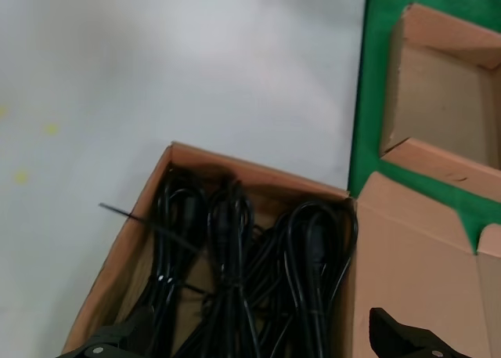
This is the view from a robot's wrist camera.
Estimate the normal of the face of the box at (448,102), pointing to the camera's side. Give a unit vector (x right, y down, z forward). (0.17, -0.41, -0.90)
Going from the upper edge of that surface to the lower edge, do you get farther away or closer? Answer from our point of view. closer
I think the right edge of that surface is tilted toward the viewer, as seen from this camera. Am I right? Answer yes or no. no
